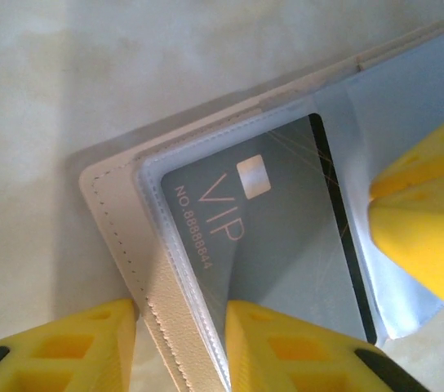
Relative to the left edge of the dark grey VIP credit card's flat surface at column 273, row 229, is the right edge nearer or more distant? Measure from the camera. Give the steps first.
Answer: Normal (right, down, forward): x=0.38, y=0.05, z=-0.92
Result: More distant
